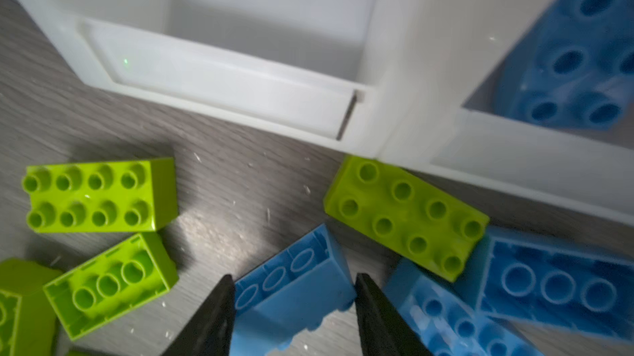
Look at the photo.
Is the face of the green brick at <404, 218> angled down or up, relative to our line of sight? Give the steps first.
Normal (right, down, forward): [0.03, 0.19, -0.98]
Result: Down
